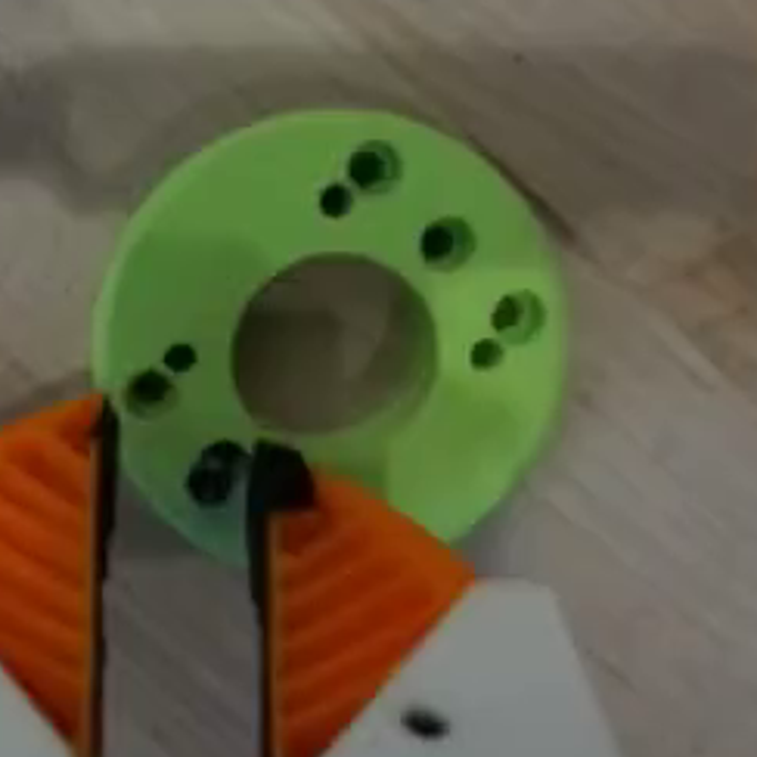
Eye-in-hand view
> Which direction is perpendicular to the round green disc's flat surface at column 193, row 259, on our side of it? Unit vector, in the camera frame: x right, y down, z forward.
(0.22, 0.17, -0.96)
